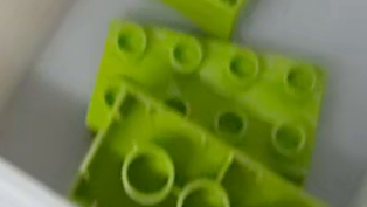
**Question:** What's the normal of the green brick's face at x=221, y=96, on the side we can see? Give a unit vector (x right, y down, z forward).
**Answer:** [0.07, -0.34, -0.94]

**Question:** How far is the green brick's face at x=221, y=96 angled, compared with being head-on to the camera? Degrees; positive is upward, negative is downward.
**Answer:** 20

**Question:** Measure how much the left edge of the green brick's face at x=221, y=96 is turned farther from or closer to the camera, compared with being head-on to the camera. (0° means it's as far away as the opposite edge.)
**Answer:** 7° closer

